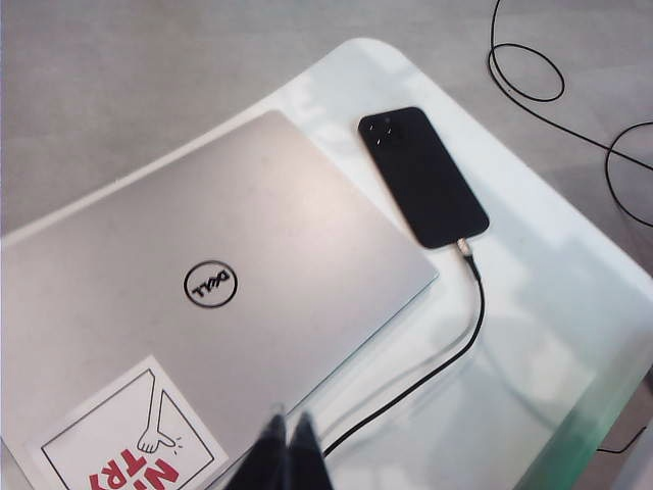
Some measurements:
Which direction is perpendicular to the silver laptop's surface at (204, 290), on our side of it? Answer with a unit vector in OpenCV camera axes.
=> (0.19, -0.45, -0.87)
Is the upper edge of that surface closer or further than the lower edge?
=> Further.
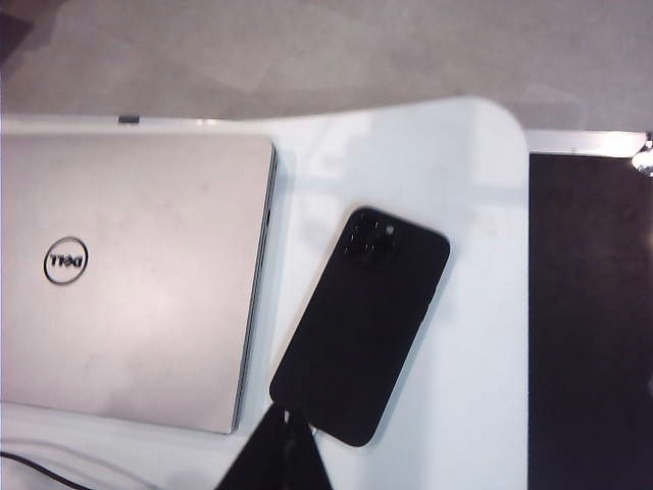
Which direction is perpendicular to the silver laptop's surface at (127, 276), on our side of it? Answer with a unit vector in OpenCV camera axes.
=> (-0.19, -0.26, -0.95)
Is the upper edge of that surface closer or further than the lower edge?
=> Further.
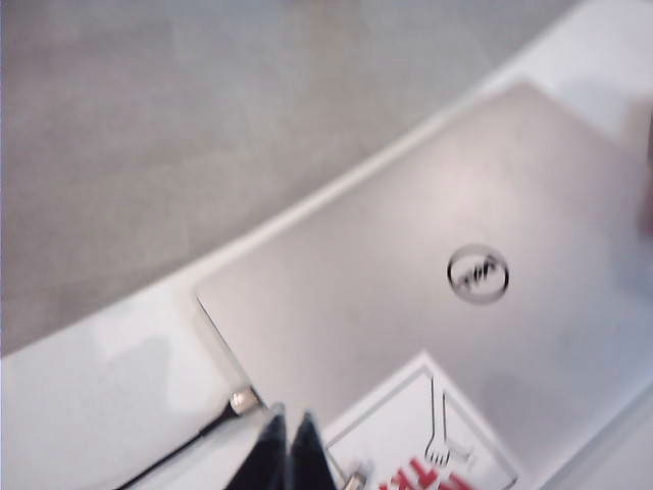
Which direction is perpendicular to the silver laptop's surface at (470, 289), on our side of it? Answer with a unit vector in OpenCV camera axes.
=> (-0.08, -0.48, -0.87)
